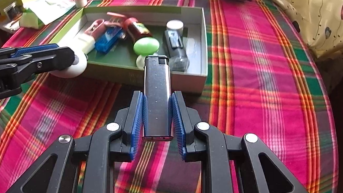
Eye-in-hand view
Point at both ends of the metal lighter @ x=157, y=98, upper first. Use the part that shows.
x=157, y=55 and x=157, y=141
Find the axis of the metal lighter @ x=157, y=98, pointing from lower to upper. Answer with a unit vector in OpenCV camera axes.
(-0.05, -0.87, 0.48)
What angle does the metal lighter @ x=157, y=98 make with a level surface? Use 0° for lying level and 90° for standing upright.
2°
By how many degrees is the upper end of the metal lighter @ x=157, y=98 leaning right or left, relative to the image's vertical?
0°
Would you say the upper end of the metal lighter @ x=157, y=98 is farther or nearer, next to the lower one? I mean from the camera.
Farther
